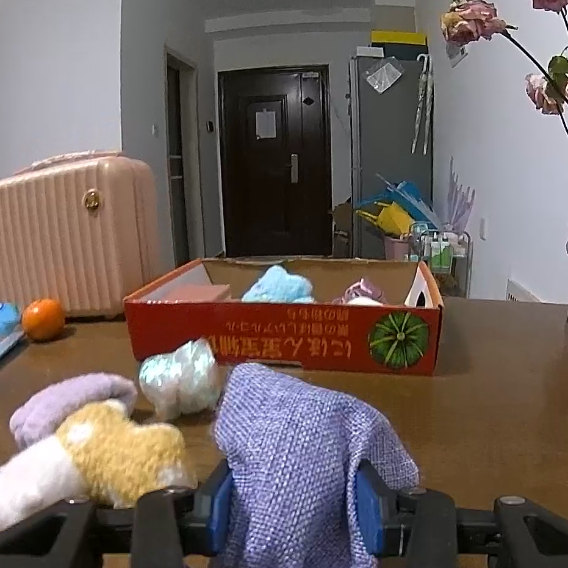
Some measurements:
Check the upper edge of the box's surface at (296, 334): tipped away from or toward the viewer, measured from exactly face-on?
toward

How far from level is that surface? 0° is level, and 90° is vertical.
87 deg

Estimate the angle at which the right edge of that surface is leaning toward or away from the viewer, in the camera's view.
11 deg toward

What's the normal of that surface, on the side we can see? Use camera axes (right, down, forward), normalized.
[-0.20, 0.30, -0.93]

